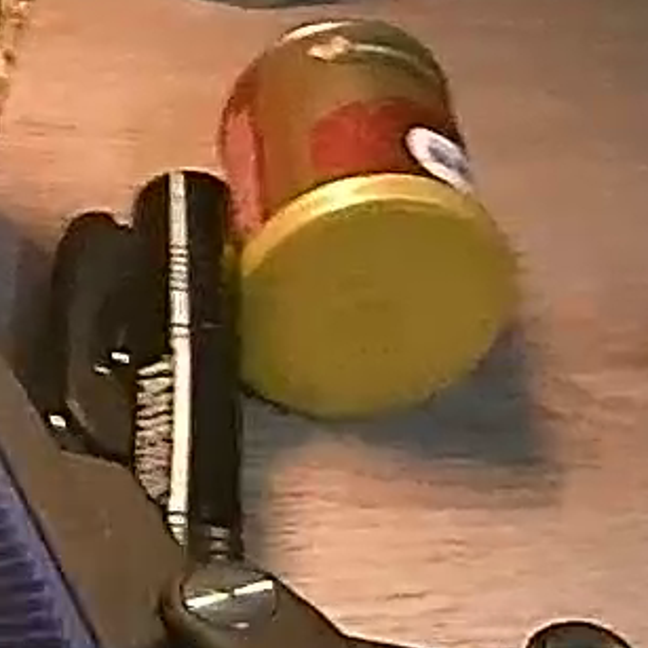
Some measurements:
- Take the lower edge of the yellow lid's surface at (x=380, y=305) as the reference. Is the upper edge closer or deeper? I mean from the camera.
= Closer.
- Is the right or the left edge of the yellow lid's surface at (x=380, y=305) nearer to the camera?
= Left.
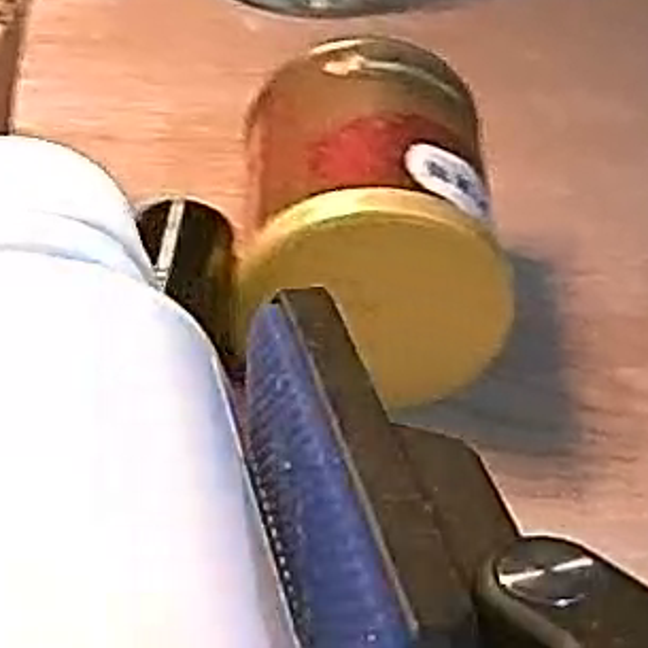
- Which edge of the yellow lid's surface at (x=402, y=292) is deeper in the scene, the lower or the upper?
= Lower.
